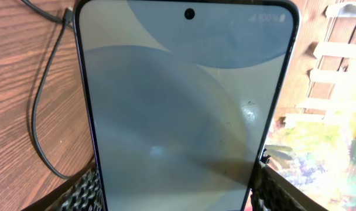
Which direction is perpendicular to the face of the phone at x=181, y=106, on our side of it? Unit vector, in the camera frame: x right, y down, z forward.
[0.02, 0.40, -0.92]

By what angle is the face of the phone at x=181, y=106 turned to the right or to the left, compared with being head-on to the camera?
2° to the right

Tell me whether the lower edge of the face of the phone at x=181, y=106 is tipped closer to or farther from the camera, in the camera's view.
farther from the camera

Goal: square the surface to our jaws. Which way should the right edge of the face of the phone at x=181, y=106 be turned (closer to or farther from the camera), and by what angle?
turn it 1° farther from the camera

